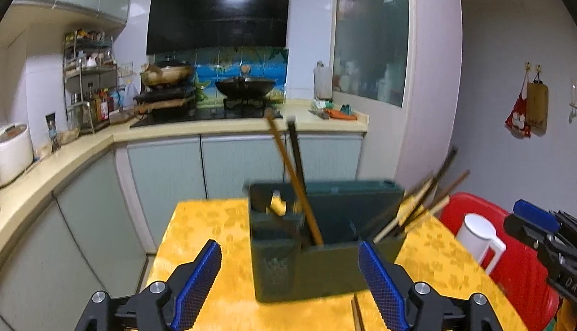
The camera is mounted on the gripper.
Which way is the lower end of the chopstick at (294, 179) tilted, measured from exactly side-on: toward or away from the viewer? away
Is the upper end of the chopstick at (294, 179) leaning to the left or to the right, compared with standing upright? left
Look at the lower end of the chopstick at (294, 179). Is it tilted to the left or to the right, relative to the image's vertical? right
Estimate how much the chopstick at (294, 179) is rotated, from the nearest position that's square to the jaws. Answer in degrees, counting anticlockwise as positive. 22
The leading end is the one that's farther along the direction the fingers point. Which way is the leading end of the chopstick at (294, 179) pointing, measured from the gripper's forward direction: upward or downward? down
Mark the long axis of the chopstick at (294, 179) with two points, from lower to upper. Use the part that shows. (321, 245) and (266, 113)
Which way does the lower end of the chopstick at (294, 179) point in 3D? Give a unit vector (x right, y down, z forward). (0.35, 0.83, 0.44)
